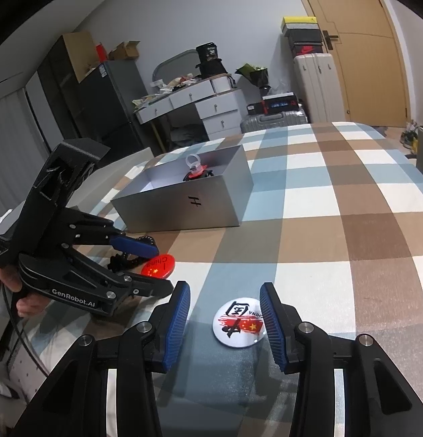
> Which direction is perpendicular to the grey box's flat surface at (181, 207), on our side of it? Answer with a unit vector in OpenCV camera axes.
(-0.32, 0.62, -0.72)
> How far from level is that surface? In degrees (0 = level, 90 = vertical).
90°
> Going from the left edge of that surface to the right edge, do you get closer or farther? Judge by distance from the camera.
closer
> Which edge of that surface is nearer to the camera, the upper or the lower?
the upper edge
